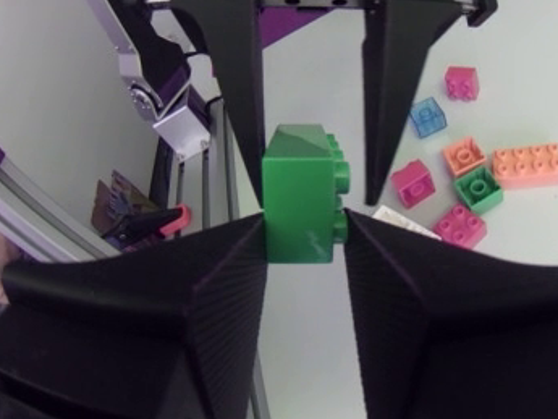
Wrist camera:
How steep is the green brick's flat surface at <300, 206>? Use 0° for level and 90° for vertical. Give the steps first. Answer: Normal (right, down, forward): (-0.07, 0.15, -0.99)
Up: (-0.48, -0.53, -0.70)
Result: 50°
